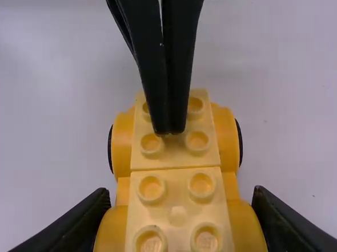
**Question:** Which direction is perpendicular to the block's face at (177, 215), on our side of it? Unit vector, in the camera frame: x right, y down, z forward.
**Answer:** (-0.09, -0.54, -0.84)

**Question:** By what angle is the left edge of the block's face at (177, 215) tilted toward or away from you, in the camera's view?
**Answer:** Away by 3°.

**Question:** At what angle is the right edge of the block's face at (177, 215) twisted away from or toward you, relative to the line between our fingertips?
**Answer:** Toward by 2°.

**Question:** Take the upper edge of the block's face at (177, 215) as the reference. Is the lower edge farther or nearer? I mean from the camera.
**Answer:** Nearer.

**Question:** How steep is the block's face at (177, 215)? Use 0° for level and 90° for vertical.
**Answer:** 3°.

